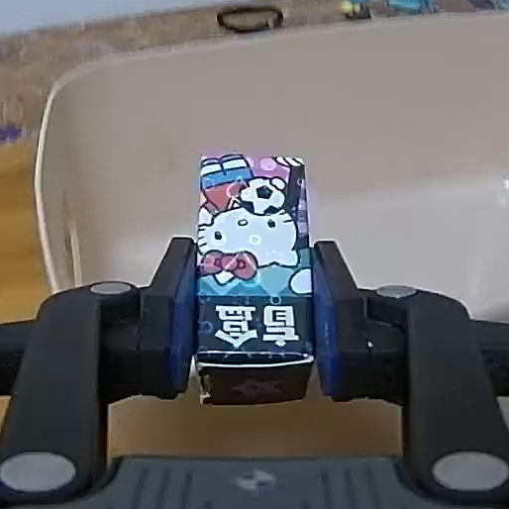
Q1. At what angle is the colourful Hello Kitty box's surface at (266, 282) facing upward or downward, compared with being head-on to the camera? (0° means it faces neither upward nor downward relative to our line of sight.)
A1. 35 deg up

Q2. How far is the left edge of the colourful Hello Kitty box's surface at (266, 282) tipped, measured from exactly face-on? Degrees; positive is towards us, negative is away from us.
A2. 3

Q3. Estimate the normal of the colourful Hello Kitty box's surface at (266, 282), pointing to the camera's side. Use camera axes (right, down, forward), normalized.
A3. x=0.03, y=-0.61, z=-0.79

